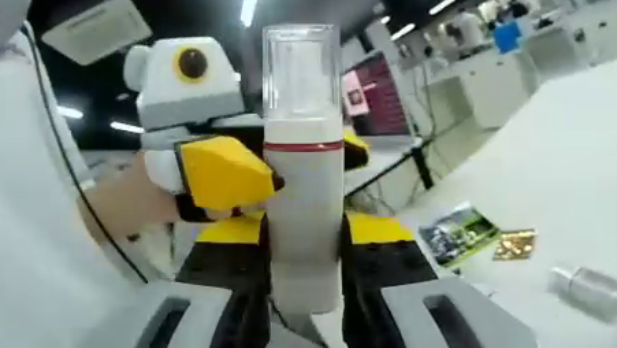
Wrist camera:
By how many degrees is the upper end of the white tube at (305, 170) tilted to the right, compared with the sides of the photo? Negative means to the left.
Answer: -2
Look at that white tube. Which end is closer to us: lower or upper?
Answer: the upper end
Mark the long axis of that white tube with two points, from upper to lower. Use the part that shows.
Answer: (301, 25) and (309, 313)
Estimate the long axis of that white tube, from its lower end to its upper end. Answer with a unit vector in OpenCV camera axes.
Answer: x=-0.02, y=-0.97, z=-0.25
